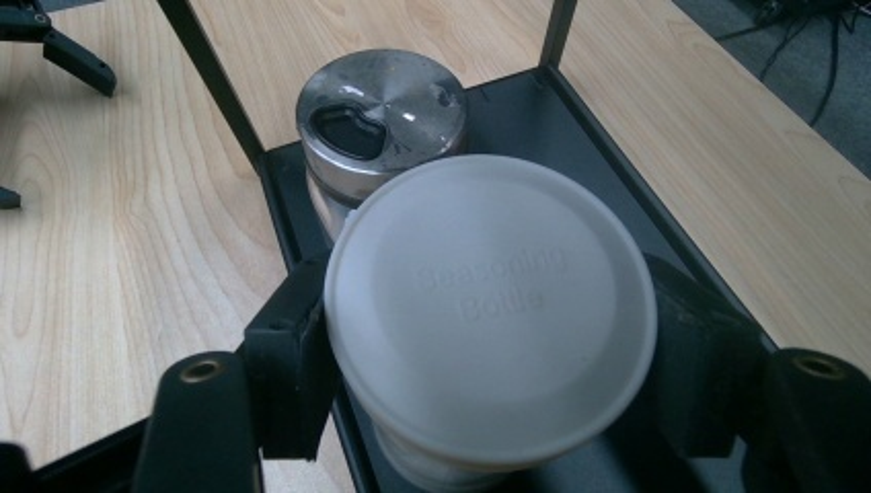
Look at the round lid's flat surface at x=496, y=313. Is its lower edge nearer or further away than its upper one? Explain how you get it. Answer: Normal (right, down, forward): [0.06, -0.55, -0.84]
Result: nearer
